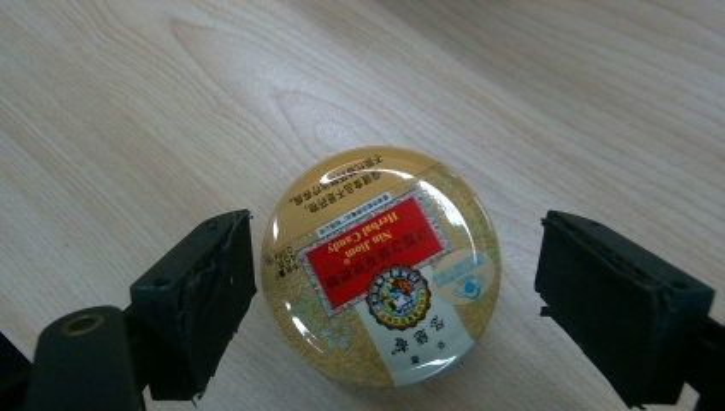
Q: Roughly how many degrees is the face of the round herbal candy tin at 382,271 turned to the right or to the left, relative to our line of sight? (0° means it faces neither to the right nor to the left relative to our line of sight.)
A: 1 degree to the left
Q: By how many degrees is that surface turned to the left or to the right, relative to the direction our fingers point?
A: 5 degrees to the left
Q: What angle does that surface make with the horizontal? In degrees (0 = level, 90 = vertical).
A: 2 degrees
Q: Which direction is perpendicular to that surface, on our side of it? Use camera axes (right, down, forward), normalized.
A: [-0.07, -0.19, -0.98]
